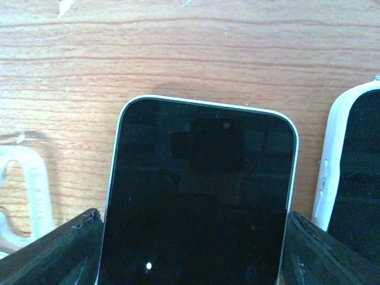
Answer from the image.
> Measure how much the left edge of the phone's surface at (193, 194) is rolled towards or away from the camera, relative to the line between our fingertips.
2° away from the camera
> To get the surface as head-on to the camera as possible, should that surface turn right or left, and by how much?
Turn it 2° right
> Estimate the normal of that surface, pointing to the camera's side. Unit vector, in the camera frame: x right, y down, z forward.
x=-0.05, y=0.00, z=-1.00
